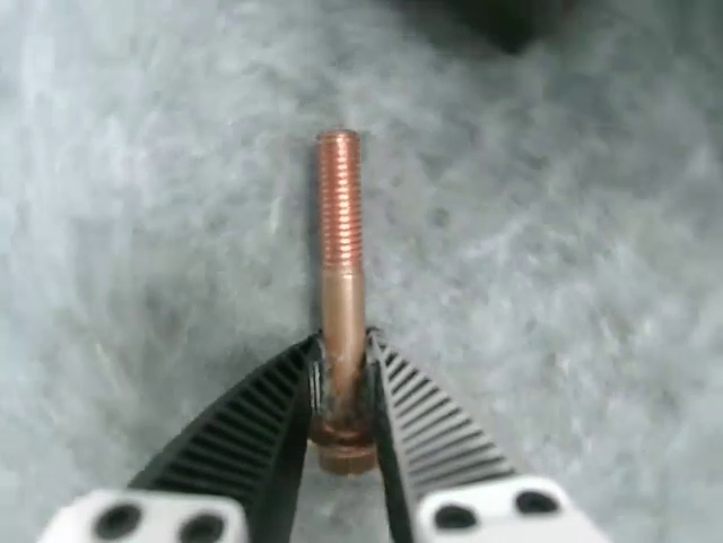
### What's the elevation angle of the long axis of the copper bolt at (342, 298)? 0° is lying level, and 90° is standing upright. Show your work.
Ends: upper (340, 130); lower (344, 473)
Axis, lower to upper (right, down, forward): (-0.01, -1.00, -0.06)
Up: (-0.26, 0.25, -0.93)
Result: 11°

